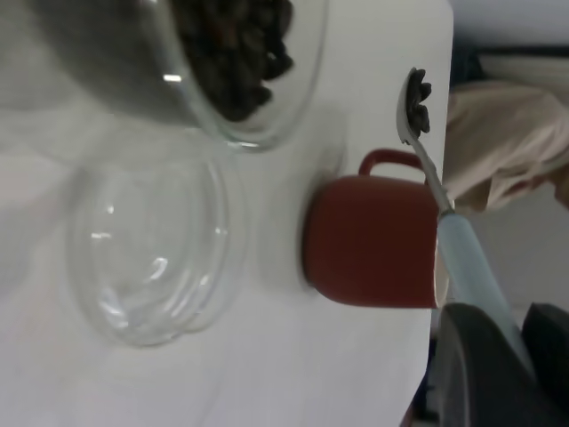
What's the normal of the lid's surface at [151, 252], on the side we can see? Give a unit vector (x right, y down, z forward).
[0.90, 0.09, -0.42]
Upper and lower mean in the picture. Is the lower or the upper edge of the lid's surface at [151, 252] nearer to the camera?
The upper edge.
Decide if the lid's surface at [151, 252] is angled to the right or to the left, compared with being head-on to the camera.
To the right.
